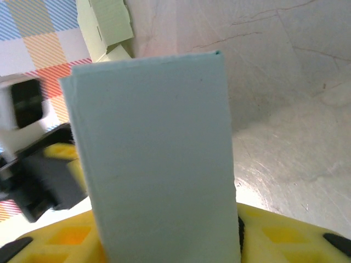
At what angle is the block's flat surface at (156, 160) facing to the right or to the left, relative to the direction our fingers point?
9° to the right.

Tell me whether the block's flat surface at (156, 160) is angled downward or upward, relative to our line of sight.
Downward.

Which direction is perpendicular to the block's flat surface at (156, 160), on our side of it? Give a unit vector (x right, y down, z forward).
x=0.15, y=0.15, z=-0.98

